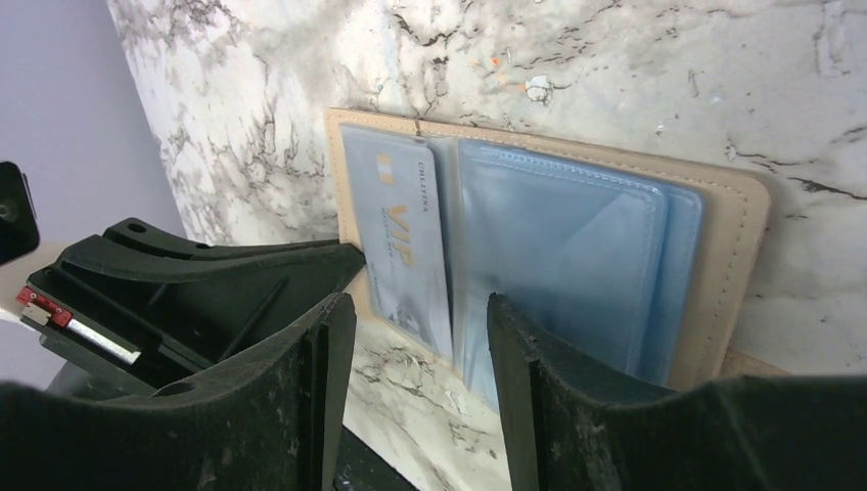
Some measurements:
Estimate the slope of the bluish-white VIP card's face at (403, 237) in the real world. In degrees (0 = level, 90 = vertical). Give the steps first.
Normal (right, down, forward): [-0.73, 0.34, -0.60]
Up: [-0.75, 0.31, -0.59]
Result: 2 degrees

